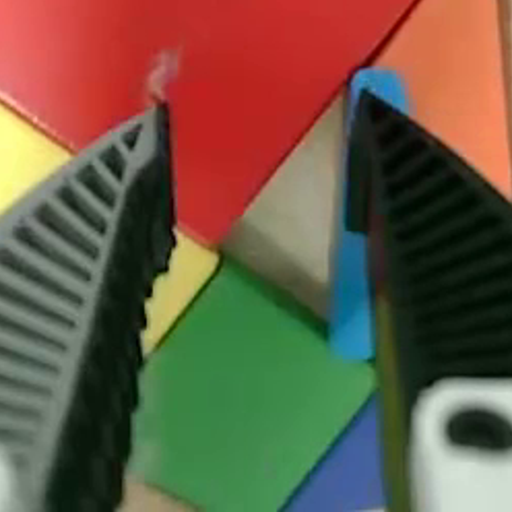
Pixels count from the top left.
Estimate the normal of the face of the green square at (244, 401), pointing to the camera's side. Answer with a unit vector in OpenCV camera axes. x=0.21, y=0.35, z=-0.91
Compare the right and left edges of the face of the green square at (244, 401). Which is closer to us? Left
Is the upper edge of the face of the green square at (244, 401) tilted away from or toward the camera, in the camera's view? Toward
